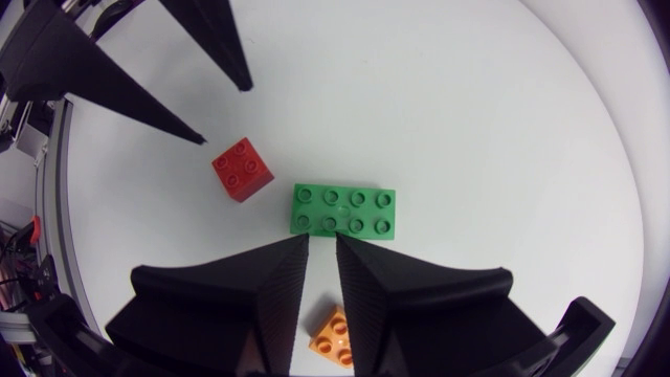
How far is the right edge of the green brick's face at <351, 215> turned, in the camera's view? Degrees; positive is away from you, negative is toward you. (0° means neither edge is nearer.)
4
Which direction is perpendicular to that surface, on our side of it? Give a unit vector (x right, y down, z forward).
x=0.01, y=-0.24, z=-0.97
